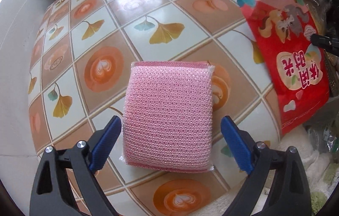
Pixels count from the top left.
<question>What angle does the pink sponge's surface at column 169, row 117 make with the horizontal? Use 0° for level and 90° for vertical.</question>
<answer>2 degrees</answer>
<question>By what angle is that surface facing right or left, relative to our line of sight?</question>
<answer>5 degrees left</answer>
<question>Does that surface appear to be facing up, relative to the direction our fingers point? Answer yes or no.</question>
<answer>yes</answer>
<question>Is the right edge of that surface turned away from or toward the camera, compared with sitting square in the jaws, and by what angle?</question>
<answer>6 degrees toward the camera</answer>
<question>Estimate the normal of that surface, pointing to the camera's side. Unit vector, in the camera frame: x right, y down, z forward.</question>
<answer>x=-0.09, y=-0.15, z=-0.98</answer>
